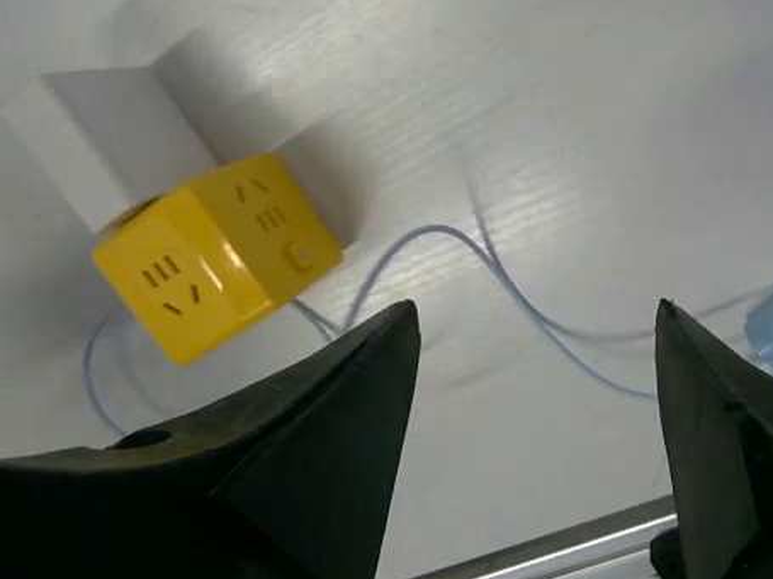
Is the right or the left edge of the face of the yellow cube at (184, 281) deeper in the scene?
the left edge
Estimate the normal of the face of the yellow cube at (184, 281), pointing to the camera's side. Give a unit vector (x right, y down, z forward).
x=-0.38, y=0.38, z=-0.84
